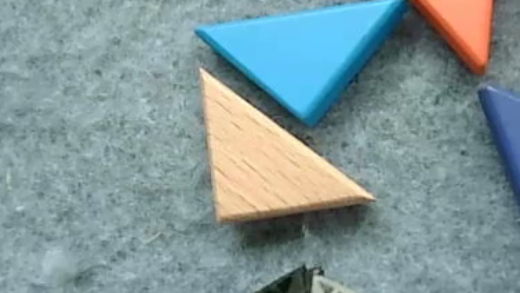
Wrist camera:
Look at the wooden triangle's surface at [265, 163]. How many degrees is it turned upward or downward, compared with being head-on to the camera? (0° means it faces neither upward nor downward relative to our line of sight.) 8 degrees up
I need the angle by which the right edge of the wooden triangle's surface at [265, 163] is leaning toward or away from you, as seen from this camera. 16 degrees toward
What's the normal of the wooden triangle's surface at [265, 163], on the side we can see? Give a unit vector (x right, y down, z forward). (-0.27, -0.16, -0.95)
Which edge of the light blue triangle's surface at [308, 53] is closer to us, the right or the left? Right
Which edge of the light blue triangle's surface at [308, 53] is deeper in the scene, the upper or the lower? Upper
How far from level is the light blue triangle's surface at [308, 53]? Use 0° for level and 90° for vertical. 1 degree
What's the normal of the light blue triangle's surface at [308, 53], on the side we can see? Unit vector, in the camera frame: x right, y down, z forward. (-0.30, -0.16, -0.94)
